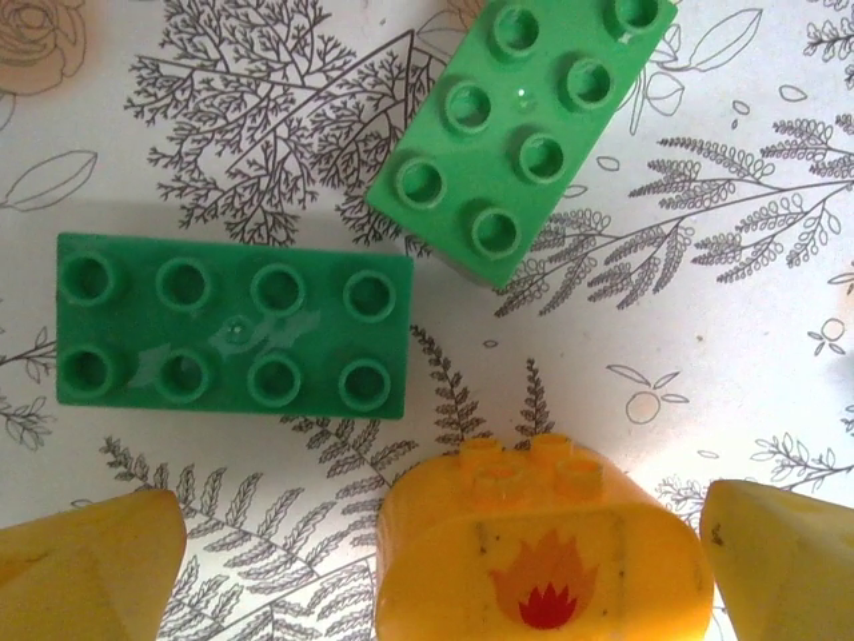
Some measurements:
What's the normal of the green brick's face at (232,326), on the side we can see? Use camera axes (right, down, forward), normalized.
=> x=0.10, y=0.05, z=-0.99
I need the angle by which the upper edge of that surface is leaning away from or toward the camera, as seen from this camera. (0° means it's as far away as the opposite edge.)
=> 4° toward the camera.
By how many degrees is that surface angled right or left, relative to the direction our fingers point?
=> 8° right.
